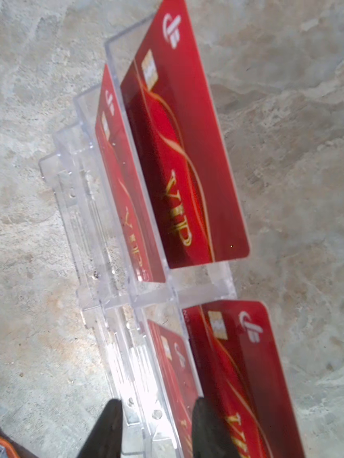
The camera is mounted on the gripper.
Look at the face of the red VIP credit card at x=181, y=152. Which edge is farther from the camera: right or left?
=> Left
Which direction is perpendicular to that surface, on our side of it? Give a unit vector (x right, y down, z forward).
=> (-0.82, 0.22, -0.53)
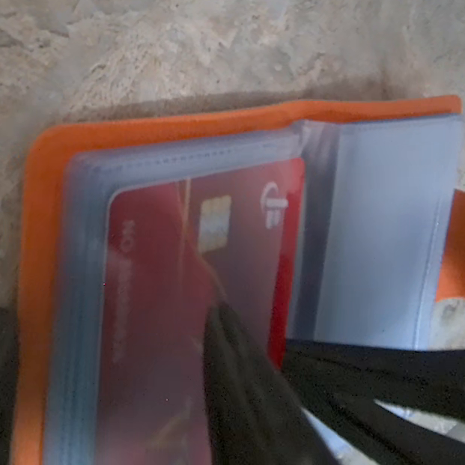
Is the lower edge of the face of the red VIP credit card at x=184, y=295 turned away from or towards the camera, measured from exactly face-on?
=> Away
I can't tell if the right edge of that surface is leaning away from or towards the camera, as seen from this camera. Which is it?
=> Away
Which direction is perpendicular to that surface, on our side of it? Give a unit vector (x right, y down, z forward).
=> (0.67, 0.38, -0.64)
